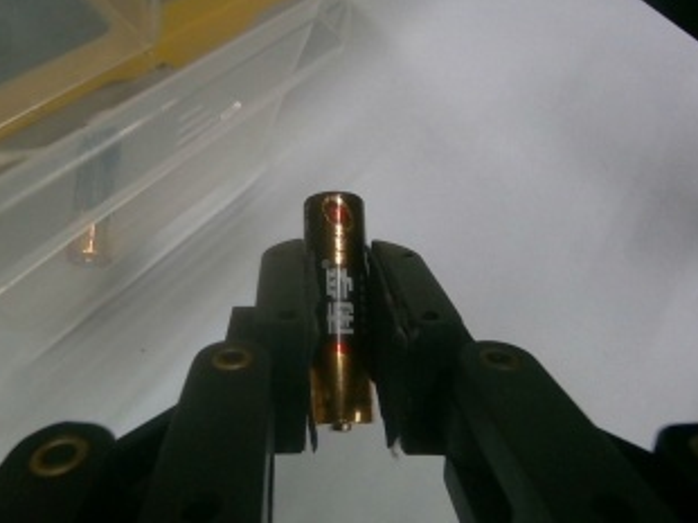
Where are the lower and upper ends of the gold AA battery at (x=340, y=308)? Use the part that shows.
(x=343, y=429) and (x=337, y=192)
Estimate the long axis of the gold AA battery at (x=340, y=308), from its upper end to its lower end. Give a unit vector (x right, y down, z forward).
(0.03, 0.97, -0.22)
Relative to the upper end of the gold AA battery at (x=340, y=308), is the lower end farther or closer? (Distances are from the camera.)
Closer
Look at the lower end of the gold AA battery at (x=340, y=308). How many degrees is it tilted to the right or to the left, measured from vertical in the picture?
2° right
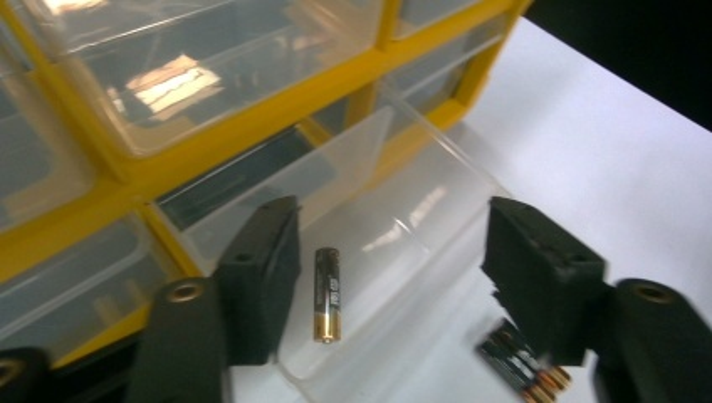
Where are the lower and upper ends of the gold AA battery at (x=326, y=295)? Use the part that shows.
(x=327, y=343) and (x=326, y=249)
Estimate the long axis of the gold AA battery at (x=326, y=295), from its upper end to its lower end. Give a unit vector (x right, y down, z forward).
(0.04, 0.88, -0.47)
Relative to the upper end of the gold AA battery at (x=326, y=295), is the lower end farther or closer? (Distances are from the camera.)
Closer
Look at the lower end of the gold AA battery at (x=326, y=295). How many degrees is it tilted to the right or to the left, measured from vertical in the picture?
0°
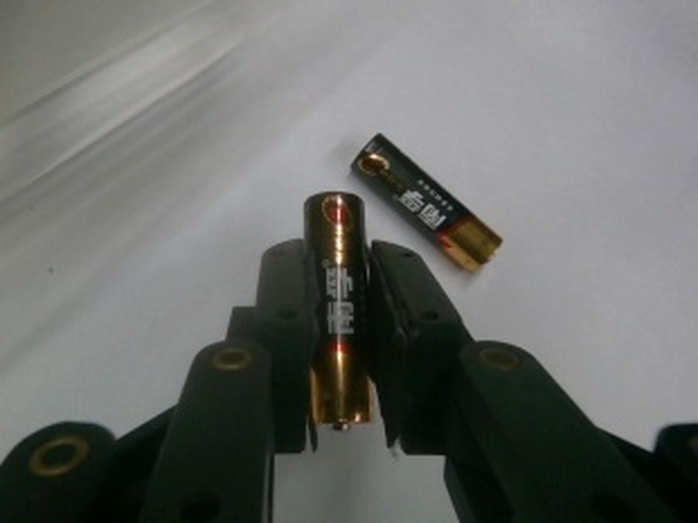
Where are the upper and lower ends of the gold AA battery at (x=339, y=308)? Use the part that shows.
(x=338, y=192) and (x=340, y=429)
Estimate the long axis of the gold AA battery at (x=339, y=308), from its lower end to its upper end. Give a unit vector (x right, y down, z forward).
(-0.02, -0.94, 0.34)
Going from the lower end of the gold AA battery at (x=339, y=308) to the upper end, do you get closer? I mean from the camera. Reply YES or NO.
NO
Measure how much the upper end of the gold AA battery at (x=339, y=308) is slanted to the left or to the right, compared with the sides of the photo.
1° left
